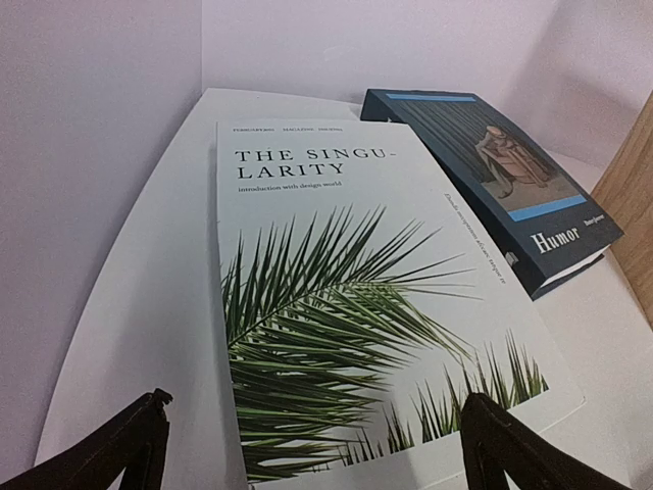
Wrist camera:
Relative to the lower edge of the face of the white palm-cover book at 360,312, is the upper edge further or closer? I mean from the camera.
Further.
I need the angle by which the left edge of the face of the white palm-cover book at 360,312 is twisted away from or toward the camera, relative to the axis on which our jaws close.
7 deg toward.
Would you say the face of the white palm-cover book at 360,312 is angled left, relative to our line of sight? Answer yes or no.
No.
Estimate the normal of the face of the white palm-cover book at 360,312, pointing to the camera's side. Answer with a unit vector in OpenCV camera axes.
[0.15, -0.67, -0.73]
